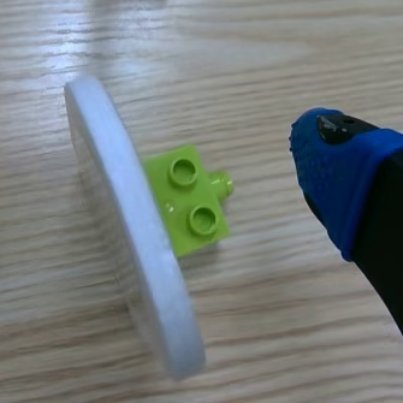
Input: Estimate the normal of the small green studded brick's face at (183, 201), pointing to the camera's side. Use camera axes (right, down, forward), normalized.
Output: x=0.00, y=-0.12, z=-0.99
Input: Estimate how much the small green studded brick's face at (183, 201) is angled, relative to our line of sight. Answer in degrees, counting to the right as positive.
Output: -2
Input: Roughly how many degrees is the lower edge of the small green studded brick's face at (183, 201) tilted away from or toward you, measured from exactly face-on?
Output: Toward by 7 deg.
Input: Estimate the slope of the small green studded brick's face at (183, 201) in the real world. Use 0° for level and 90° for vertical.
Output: 12 deg.
